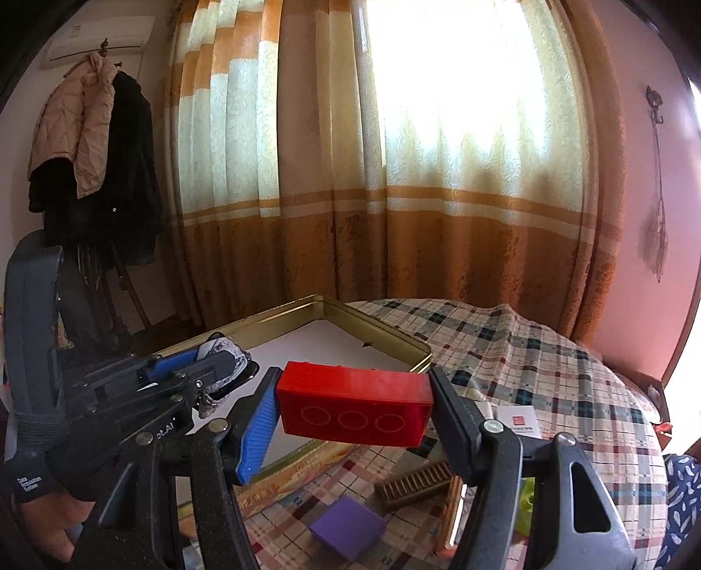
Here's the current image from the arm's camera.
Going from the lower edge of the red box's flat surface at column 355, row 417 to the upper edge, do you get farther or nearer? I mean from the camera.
nearer

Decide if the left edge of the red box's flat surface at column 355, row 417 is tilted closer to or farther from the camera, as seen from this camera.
farther

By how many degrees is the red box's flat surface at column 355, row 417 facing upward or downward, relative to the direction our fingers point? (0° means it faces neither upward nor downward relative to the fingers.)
4 deg down

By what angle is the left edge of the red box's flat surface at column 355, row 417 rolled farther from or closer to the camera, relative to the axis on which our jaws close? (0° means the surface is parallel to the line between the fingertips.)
7 deg farther

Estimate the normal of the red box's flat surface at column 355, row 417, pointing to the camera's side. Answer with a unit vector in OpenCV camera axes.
x=-0.14, y=0.26, z=-0.95

